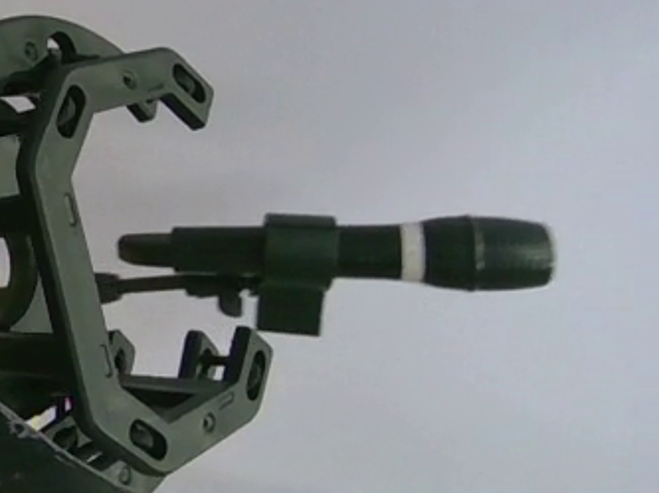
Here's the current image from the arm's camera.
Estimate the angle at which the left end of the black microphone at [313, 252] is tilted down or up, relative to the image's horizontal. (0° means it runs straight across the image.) 0°
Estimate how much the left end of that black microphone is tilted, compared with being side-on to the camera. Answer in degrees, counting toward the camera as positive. -2
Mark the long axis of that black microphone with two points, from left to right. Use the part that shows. [119, 253] and [553, 251]
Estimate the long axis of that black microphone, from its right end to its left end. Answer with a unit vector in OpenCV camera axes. [-1.00, 0.03, 0.02]
